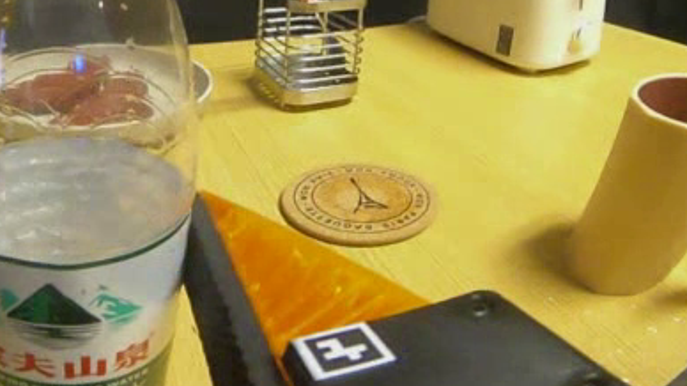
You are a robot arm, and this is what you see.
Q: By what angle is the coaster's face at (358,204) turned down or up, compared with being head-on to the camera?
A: Up by 56°
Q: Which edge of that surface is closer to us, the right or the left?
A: Left
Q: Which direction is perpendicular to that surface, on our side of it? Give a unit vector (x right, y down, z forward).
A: [0.17, -0.82, -0.54]
